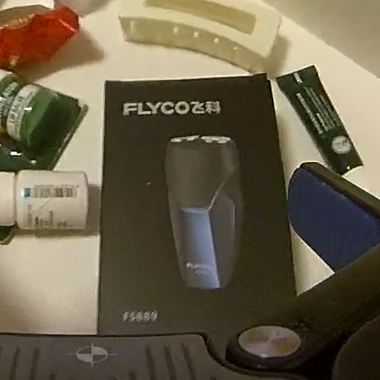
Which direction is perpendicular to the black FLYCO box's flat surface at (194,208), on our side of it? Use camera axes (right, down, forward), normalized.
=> x=0.08, y=-0.38, z=-0.92
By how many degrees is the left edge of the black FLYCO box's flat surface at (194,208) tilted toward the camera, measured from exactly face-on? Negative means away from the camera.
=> 5
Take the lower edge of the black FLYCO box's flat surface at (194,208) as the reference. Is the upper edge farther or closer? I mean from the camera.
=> Farther
